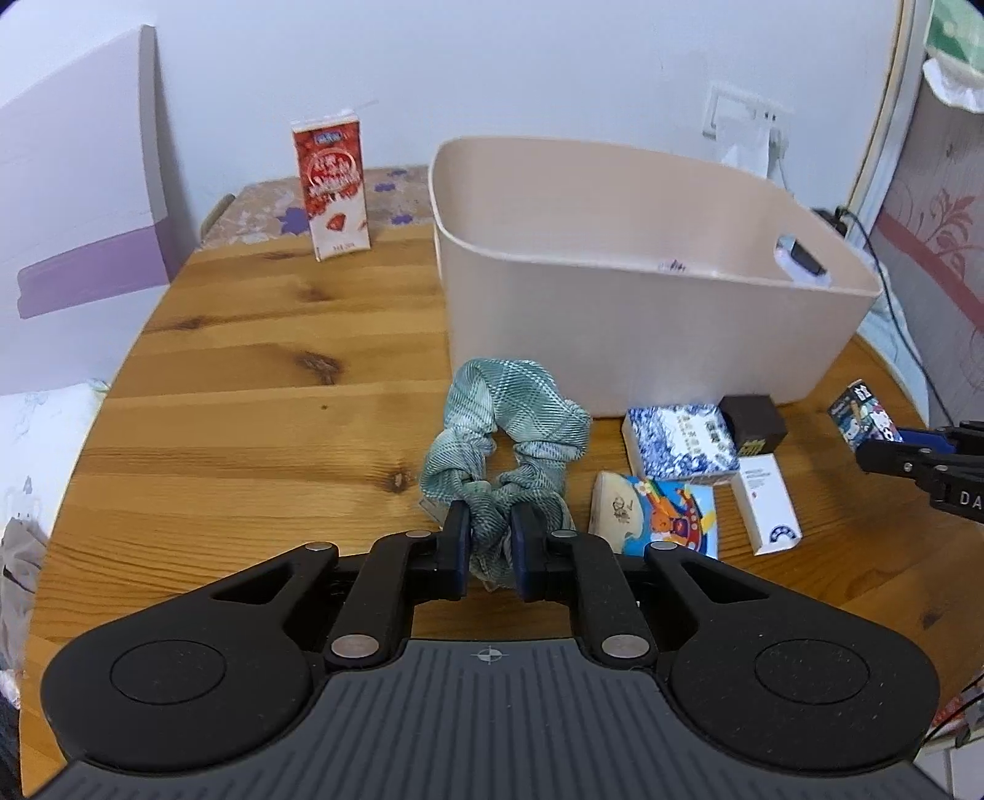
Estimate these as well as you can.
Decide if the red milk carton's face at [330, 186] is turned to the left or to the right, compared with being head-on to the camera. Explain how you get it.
Normal (right, down, forward): (0.42, 0.69, -0.59)
Result: Right
